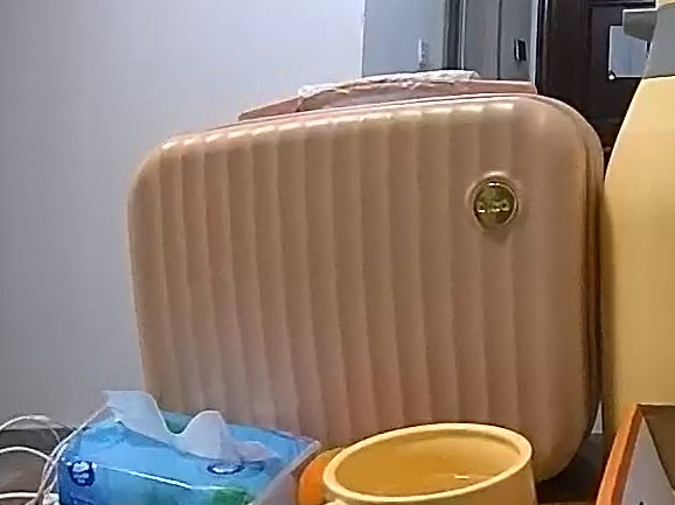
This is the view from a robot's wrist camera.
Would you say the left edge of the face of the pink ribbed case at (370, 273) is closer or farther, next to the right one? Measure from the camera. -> farther
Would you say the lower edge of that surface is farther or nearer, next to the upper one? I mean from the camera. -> farther
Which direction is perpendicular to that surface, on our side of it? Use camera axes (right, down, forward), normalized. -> x=-0.38, y=0.12, z=-0.92
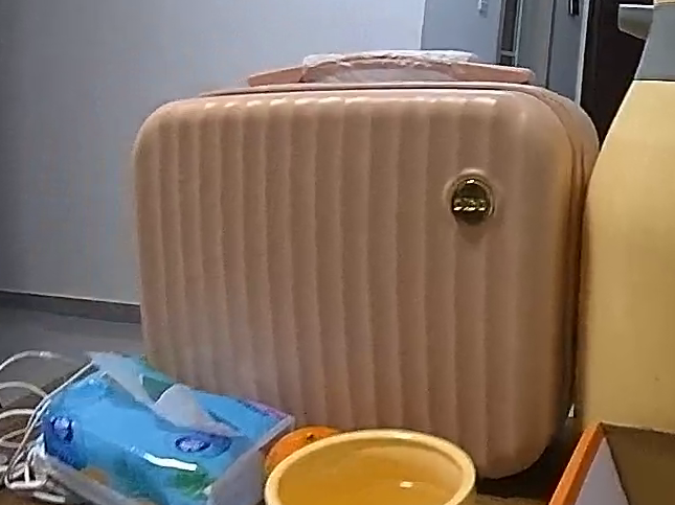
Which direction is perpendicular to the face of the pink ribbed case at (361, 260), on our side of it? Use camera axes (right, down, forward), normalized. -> x=-0.46, y=0.19, z=-0.87
